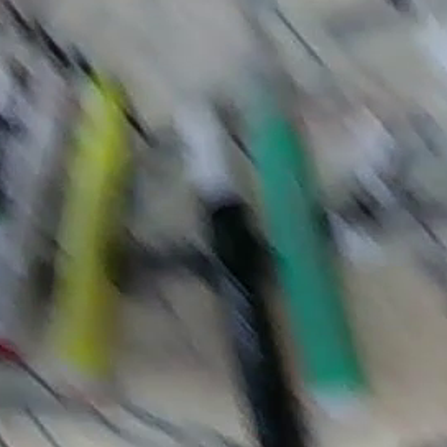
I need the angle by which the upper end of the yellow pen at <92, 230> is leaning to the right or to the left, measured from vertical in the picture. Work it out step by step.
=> Ends: upper <112, 77>; lower <76, 381>
Result: 7° to the right
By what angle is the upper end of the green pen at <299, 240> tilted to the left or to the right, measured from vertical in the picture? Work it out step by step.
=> Ends: upper <260, 79>; lower <341, 398>
Result: 14° to the left
